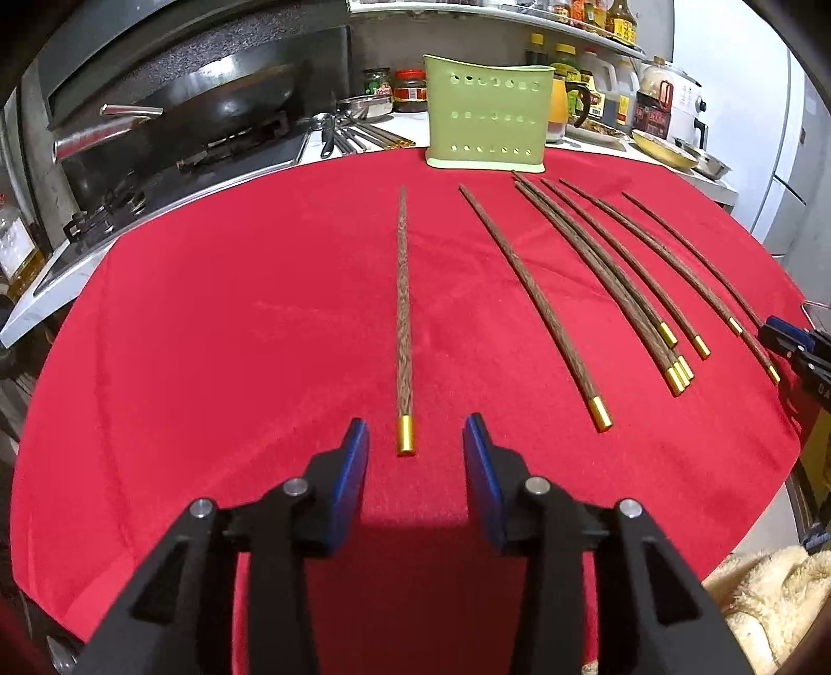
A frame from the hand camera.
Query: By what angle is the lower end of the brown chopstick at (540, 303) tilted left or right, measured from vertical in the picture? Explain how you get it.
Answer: Ends: lower (606, 430); upper (460, 185)
Result: right by 31 degrees
